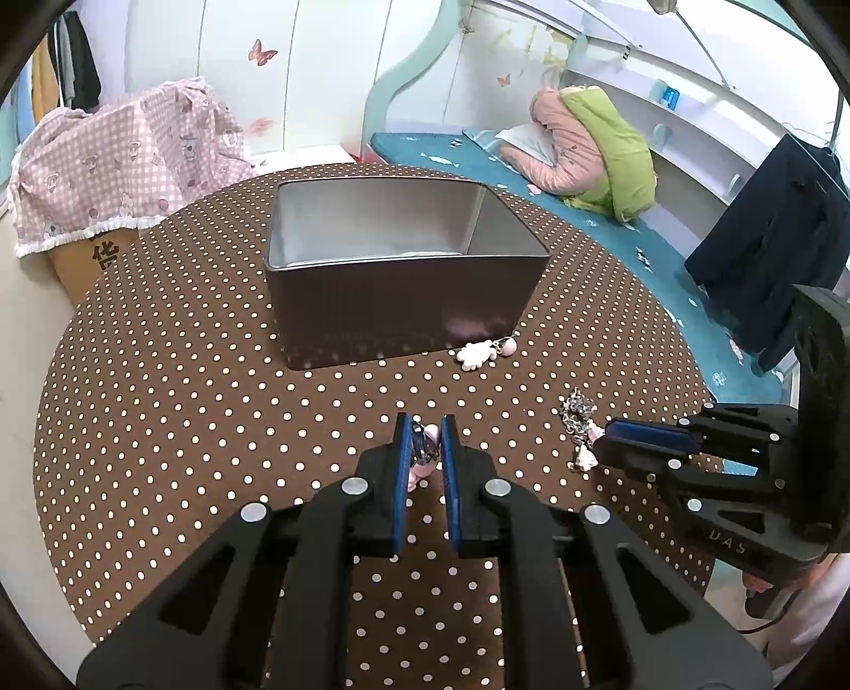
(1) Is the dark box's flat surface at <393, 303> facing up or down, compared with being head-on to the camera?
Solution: down
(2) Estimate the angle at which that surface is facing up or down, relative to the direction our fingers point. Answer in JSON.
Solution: {"direction": "down", "degrees": 37}
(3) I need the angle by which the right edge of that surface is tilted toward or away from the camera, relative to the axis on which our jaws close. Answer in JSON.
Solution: {"direction": "away", "degrees": 17}
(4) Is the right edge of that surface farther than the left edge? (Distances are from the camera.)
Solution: yes
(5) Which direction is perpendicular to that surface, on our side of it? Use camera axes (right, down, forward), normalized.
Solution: (0.29, 0.77, -0.57)
